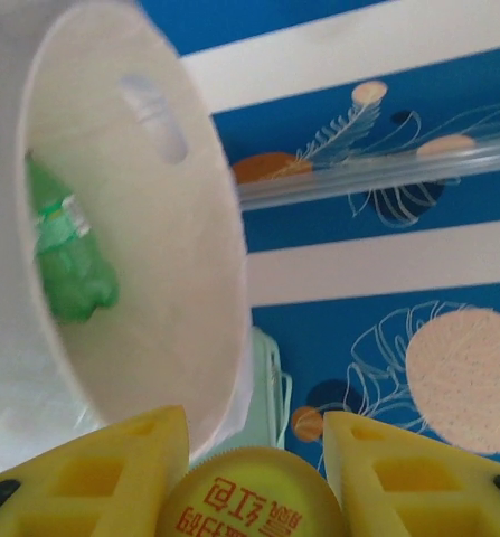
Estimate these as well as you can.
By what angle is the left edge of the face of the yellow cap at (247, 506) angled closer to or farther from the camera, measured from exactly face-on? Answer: 0°
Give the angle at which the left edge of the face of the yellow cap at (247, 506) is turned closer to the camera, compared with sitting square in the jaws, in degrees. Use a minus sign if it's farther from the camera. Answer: 1
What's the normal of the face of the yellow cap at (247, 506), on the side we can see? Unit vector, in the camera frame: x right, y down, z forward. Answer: (0.00, -0.58, -0.81)
